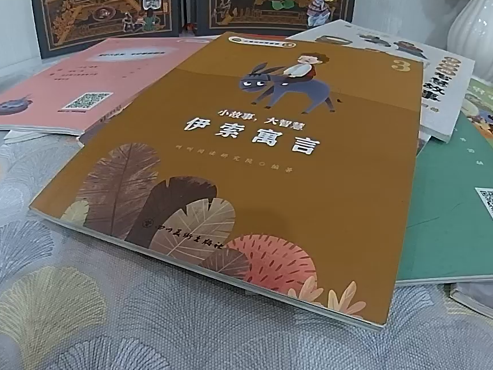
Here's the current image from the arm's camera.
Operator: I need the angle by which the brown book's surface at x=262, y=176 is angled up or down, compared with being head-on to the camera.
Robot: up by 48°
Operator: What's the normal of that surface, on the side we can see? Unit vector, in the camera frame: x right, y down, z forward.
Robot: (-0.07, -0.73, -0.68)
